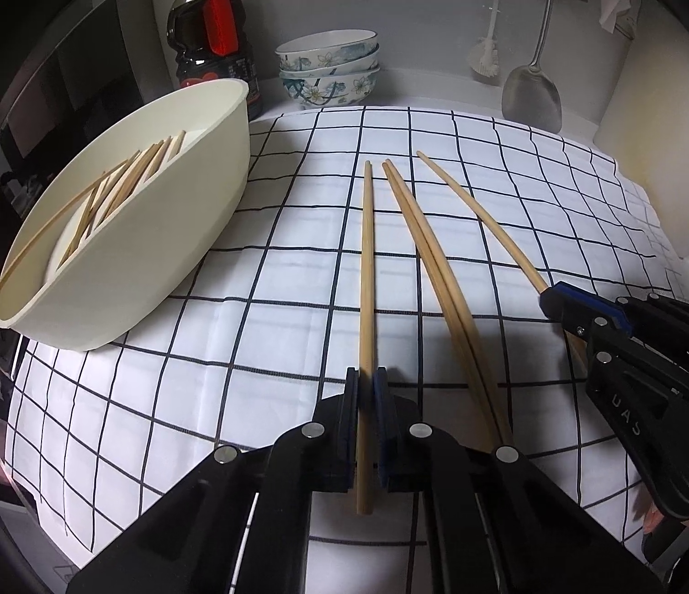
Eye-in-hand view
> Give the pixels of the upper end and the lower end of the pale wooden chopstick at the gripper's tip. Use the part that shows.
(368, 161) and (364, 514)
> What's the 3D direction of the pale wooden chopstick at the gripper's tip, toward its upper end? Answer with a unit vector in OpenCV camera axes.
x=0.05, y=-0.86, z=0.51
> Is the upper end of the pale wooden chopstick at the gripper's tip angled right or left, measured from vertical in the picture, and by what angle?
right by 1°
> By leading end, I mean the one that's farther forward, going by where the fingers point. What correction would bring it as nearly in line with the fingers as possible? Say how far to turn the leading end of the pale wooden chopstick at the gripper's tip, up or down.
turn it down by 45°
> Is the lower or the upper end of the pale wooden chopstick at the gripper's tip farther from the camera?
the upper end
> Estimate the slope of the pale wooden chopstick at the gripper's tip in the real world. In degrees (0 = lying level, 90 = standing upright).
0°
